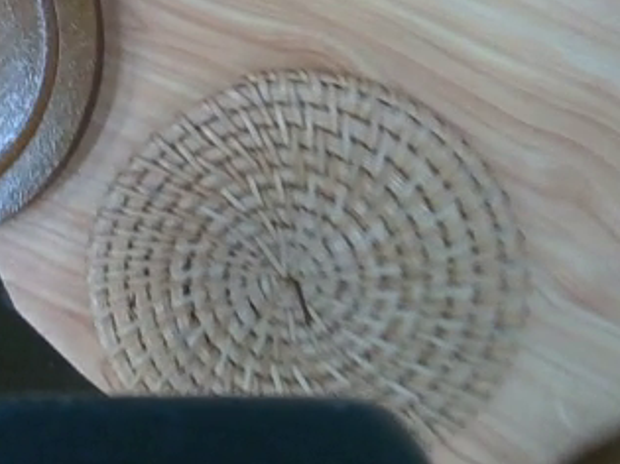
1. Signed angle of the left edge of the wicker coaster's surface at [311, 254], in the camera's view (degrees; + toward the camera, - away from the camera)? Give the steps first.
Normal (right, down, forward): (0.08, 0.14, -0.99)
Result: 5
